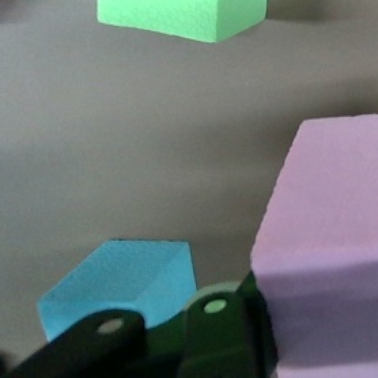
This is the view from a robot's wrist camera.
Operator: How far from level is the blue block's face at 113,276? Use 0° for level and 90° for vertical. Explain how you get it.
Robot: Normal (right, down, forward): x=-0.19, y=-0.88, z=-0.45
Up: x=-0.48, y=0.46, z=-0.75
Result: 89°.
